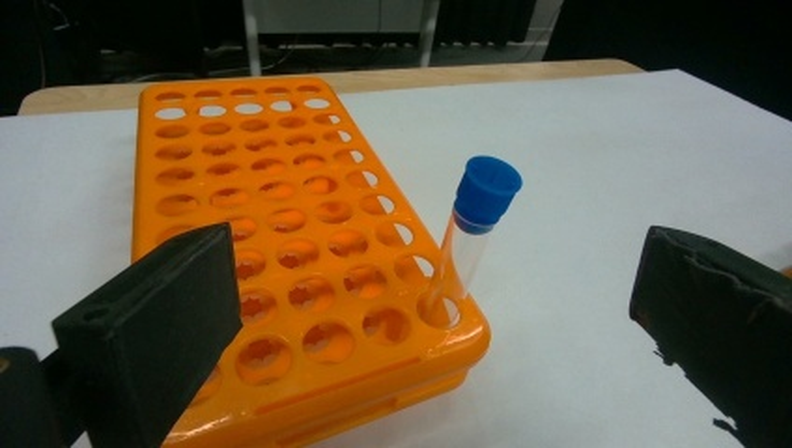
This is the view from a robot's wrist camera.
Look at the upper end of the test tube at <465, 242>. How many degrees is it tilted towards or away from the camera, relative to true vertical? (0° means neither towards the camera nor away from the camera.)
5° towards the camera.
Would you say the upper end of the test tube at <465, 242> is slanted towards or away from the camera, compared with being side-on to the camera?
Towards the camera.
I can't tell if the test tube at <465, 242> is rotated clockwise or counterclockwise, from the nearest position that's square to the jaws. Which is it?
Clockwise.
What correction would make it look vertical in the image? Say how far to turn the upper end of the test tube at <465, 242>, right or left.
Turn it 22° left.
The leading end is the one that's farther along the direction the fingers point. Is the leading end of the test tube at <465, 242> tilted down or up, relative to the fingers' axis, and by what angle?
60° down.
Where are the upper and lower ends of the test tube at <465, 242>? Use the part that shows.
<498, 159> and <432, 325>
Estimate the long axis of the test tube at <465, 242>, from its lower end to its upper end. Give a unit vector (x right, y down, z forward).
[0.13, -0.67, -0.73]
